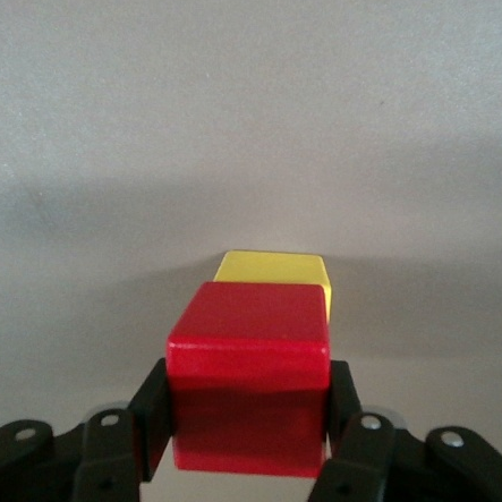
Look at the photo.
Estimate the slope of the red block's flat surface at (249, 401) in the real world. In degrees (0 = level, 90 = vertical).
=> 1°
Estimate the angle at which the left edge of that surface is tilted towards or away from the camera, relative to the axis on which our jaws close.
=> away by 2°
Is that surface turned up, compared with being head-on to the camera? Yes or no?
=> no
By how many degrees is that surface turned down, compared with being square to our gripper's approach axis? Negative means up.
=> 7
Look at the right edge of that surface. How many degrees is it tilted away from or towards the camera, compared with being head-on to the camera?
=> towards by 7°
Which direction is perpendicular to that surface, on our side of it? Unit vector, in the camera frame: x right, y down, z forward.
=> (-0.10, 0.24, -0.96)
